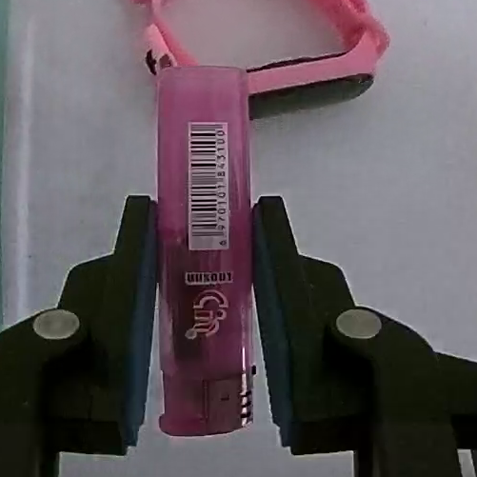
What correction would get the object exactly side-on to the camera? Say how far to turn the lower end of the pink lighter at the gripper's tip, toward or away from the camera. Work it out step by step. Ends: lower (x=211, y=435); upper (x=196, y=65)
Axis, upper to lower (right, down, forward): [0.04, 0.98, 0.17]
Result: turn it toward the camera by 12 deg
